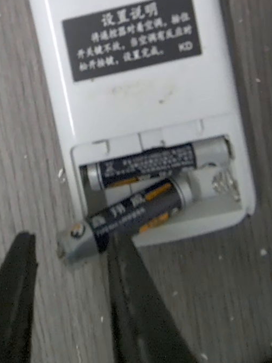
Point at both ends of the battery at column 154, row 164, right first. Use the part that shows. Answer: column 228, row 147 and column 83, row 180
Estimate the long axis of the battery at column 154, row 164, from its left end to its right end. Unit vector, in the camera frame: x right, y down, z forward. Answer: x=0.98, y=-0.21, z=0.01
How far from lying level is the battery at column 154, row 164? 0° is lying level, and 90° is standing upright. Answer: 0°
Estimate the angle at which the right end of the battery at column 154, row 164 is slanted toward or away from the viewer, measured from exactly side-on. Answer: away from the viewer by 4°
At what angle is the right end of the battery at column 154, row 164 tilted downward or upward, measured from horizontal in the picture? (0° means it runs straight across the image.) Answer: upward by 13°
